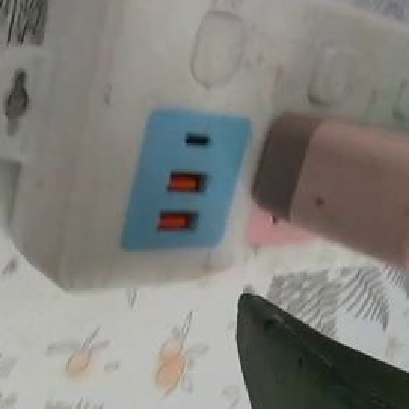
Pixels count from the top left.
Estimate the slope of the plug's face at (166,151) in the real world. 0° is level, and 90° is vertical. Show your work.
Normal (right, down, forward): x=0.63, y=0.35, z=-0.69
Up: x=0.67, y=0.33, z=-0.67
Result: 3 deg.

